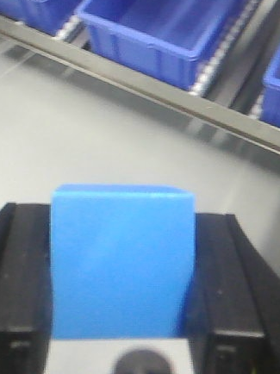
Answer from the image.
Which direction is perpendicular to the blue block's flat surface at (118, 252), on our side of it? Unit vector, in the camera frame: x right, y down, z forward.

x=0.14, y=0.35, z=-0.93

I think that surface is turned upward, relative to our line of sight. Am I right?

No.

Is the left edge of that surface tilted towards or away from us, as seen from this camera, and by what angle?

6 degrees towards us.

